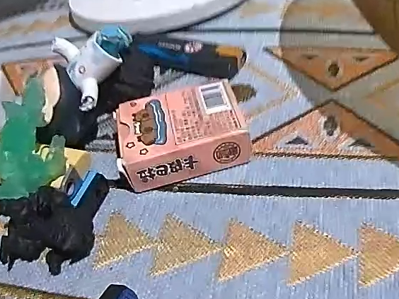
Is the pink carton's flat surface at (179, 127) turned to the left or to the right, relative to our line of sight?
left

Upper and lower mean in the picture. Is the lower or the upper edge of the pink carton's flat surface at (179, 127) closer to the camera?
lower

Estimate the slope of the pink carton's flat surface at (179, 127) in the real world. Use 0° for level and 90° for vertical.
2°

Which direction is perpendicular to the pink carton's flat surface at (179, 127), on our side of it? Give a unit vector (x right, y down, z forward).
[-0.16, -0.67, -0.73]

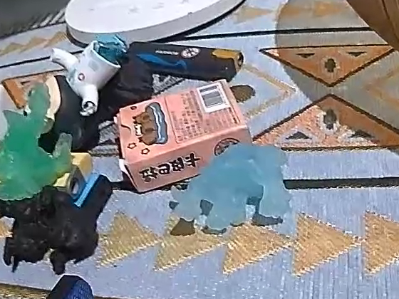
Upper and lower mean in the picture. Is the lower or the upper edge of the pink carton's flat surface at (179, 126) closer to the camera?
lower

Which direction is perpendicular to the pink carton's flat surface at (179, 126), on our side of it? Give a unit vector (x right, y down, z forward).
[-0.20, -0.69, -0.69]

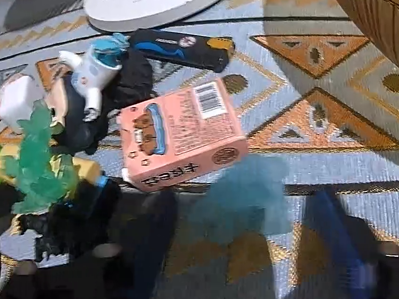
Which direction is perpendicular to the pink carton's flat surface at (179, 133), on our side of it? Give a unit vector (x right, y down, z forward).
[-0.22, -0.47, -0.86]

